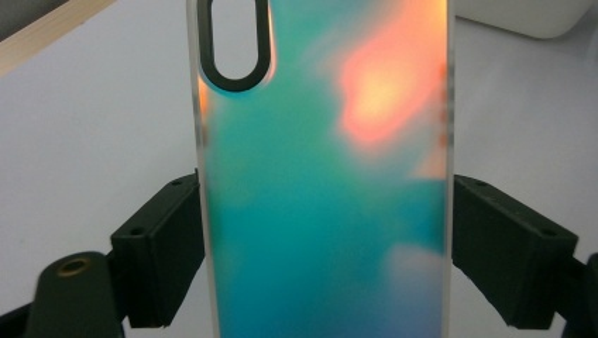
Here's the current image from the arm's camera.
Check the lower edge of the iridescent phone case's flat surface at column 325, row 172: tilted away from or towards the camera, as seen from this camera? away from the camera
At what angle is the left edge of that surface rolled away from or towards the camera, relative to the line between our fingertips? towards the camera by 1 degree
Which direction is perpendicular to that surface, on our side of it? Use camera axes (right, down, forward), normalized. (0.01, 0.14, -0.99)
